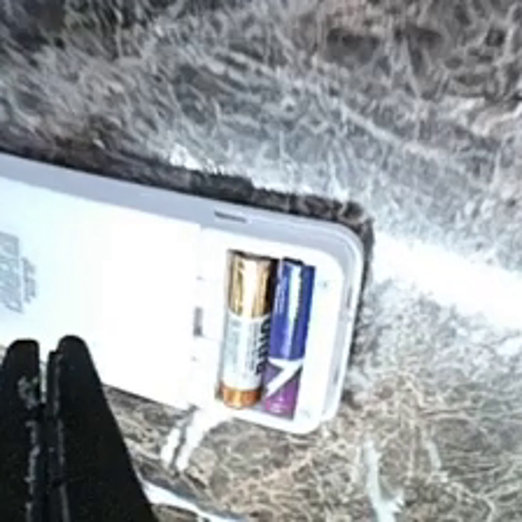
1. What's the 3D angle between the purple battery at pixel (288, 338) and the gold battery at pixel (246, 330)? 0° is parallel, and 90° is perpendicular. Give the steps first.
Ends: lower (276, 415); upper (298, 260)
Axis, upper to lower (right, down, forward): (-0.07, 0.87, 0.50)
Other ends: upper (253, 254); lower (237, 407)
Other axis, lower to upper: (0.07, -0.88, -0.47)
Result: 2 deg
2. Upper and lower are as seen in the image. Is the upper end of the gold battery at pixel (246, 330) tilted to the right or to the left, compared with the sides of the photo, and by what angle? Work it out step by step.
Ends: upper (253, 254); lower (237, 407)
Result: 6 deg to the right
